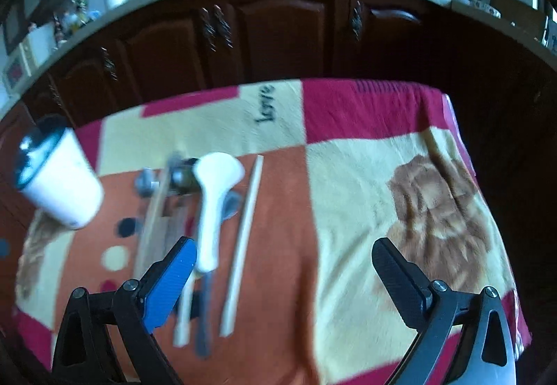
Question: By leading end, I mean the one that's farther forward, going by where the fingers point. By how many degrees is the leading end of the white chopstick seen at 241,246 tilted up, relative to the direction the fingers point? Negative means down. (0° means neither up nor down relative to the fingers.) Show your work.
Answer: Ends: upper 260,155; lower 226,337
Axis, lower to upper (right, down, forward): x=0.10, y=-0.81, z=0.57
Fingers: x=0.01, y=-0.31, z=0.95
Result: 37

